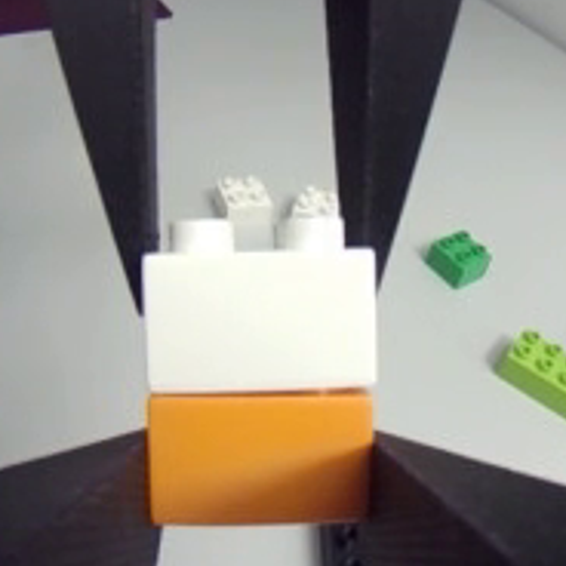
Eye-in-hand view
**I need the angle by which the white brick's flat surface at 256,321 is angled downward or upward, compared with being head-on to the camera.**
5° down

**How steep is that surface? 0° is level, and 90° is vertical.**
50°

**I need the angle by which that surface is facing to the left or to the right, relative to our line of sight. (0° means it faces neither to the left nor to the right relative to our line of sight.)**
0°

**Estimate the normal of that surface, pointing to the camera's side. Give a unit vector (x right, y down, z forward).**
(0.03, 0.03, -1.00)

